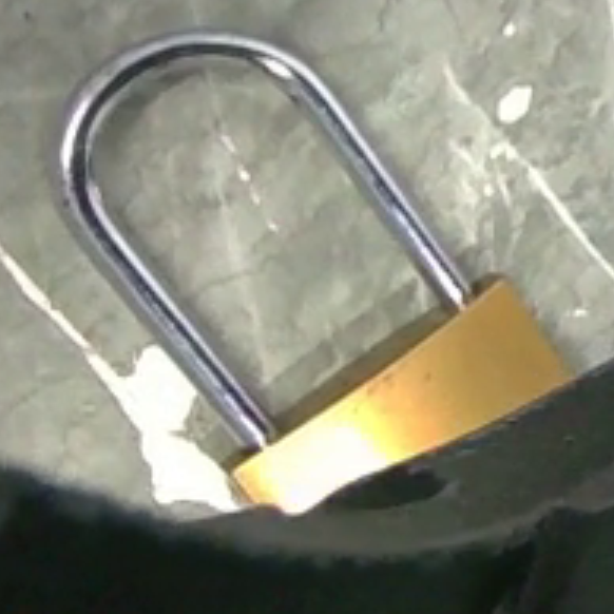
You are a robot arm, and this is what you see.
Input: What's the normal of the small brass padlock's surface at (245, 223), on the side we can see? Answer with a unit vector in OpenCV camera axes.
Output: x=0.29, y=0.10, z=-0.95
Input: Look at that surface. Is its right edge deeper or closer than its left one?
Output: deeper
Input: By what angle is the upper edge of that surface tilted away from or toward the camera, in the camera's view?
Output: 3 deg toward
